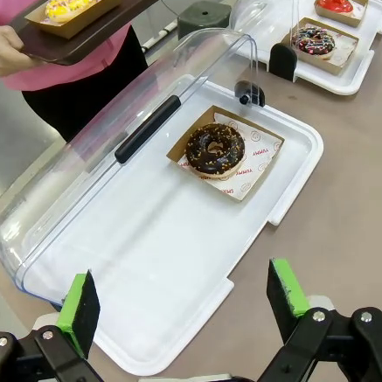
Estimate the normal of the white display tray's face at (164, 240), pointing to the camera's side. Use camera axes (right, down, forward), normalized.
[-0.15, -0.45, -0.88]
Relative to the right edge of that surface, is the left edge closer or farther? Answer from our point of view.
Farther
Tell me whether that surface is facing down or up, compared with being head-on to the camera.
Up
